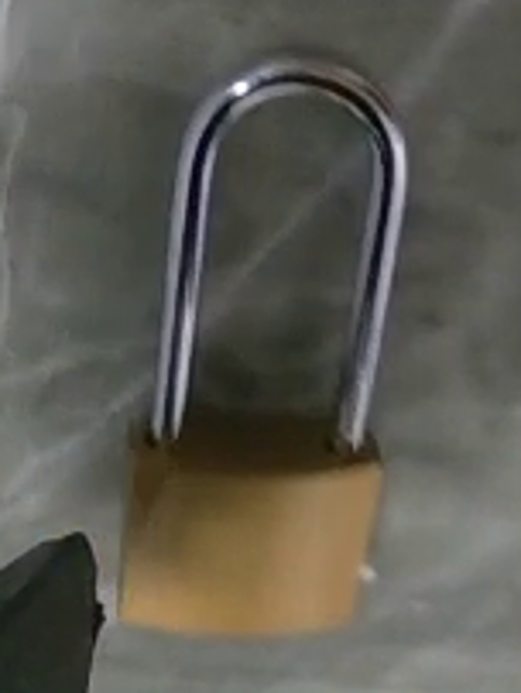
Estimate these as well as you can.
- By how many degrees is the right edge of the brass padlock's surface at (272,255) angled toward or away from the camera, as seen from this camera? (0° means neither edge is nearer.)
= away from the camera by 7°
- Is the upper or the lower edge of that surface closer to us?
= the upper edge
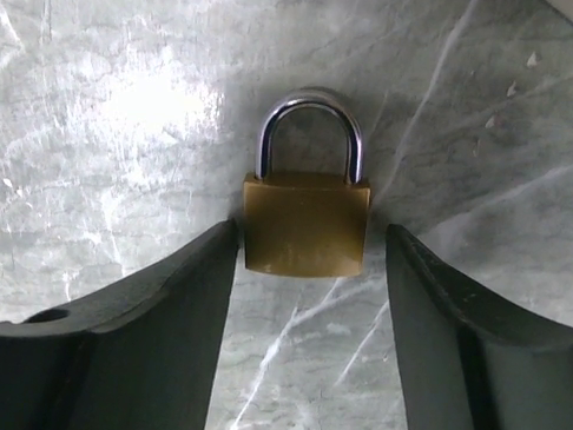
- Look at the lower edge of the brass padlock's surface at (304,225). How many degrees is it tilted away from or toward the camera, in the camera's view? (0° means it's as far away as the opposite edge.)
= away from the camera by 26°
